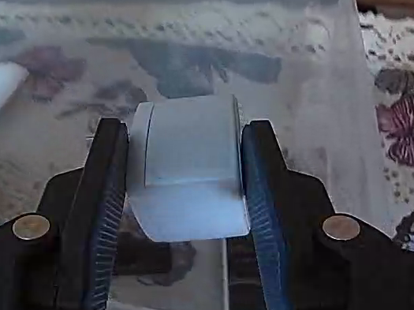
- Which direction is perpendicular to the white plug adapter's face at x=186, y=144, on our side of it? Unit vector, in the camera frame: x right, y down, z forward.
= x=-0.05, y=-0.63, z=-0.78
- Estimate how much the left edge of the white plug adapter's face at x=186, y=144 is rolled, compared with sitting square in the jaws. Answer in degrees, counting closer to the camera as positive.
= -5
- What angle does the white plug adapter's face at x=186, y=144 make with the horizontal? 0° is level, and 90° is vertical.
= 2 degrees
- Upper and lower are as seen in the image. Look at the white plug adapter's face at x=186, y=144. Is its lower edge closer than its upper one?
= Yes
